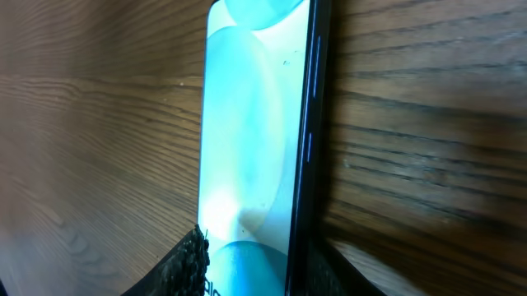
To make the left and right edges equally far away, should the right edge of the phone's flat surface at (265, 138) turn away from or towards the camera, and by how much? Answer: Turn it 35 deg away from the camera
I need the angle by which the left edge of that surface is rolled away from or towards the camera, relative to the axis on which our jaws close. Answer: 36 deg away
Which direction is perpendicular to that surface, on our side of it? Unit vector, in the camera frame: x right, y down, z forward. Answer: (-0.58, 0.01, -0.81)
